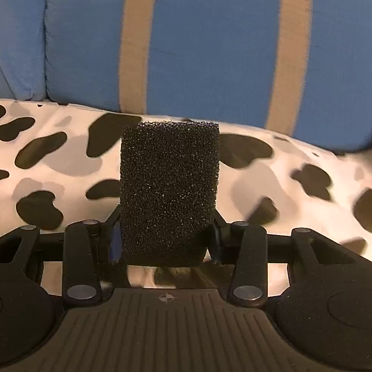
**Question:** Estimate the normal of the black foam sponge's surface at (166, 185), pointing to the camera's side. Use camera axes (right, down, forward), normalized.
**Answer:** [0.04, 0.15, -0.99]

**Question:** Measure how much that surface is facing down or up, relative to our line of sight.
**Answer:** 9 degrees down

